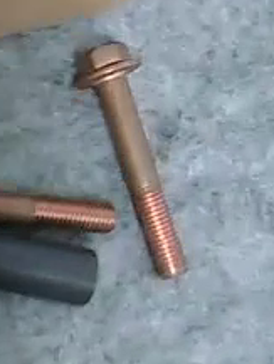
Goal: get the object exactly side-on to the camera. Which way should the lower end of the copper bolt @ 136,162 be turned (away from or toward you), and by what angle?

Turn it 1° away from me.

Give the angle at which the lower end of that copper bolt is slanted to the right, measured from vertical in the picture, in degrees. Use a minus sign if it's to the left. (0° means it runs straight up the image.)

18

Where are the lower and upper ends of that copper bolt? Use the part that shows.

174,276 and 98,46

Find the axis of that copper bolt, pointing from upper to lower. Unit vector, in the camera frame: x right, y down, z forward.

[0.32, 0.95, 0.00]

